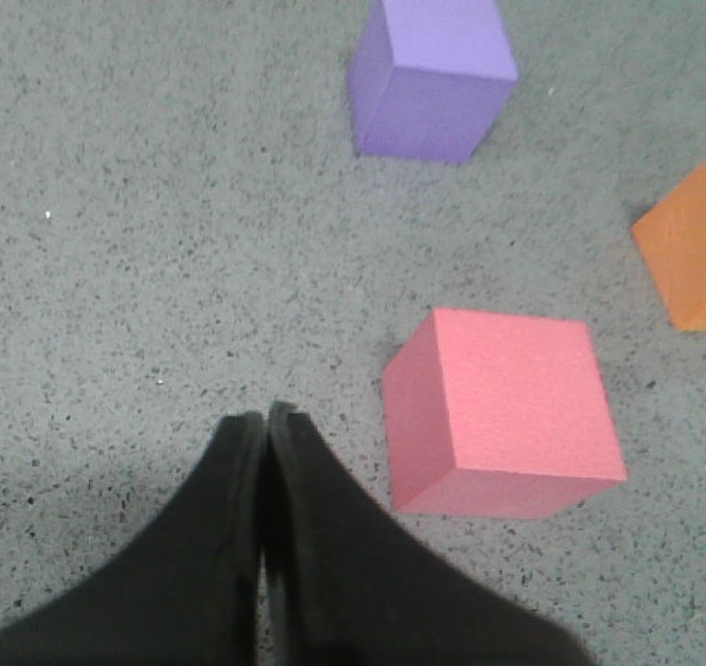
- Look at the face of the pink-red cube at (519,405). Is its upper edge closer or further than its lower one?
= Further.
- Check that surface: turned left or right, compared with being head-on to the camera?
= Right.
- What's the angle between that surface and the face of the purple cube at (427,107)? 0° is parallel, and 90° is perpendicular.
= 89 degrees.
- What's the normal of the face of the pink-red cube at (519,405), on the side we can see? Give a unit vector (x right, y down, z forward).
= x=0.27, y=-0.47, z=-0.84
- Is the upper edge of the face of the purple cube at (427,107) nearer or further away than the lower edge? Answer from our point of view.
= Nearer.
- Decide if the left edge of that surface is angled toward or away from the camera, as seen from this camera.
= Toward.
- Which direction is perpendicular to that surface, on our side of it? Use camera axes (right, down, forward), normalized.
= x=0.08, y=0.89, z=-0.45
